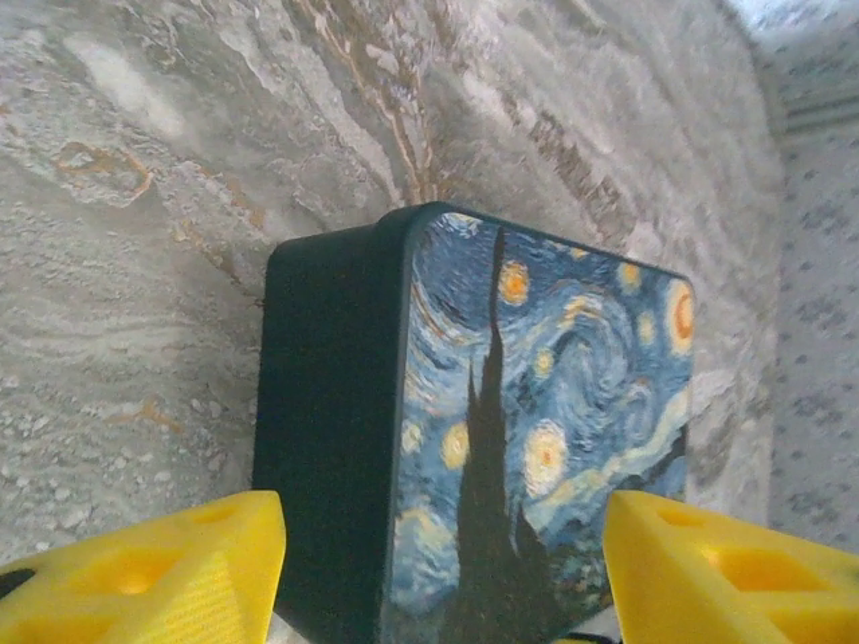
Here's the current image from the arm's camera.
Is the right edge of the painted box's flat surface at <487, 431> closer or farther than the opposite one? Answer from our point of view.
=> Farther
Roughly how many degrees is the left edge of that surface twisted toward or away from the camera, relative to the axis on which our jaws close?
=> Toward the camera by 44°
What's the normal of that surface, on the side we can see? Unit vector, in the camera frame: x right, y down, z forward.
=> x=0.68, y=0.03, z=-0.74
